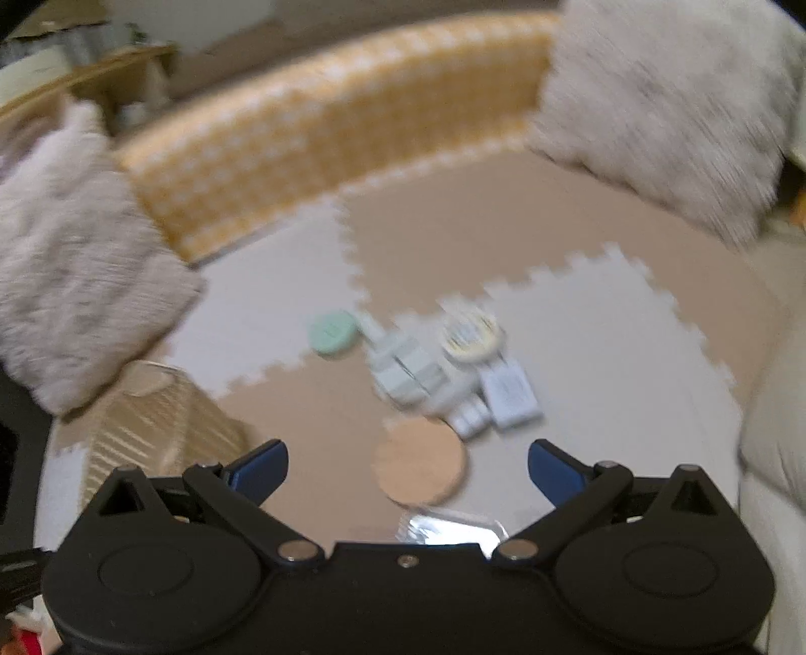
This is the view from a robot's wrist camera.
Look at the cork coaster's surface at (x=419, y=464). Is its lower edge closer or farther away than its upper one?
Closer.
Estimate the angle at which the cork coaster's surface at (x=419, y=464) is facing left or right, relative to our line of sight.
15 deg left.
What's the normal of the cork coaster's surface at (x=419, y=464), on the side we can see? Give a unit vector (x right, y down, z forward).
x=-0.28, y=-0.61, z=-0.74
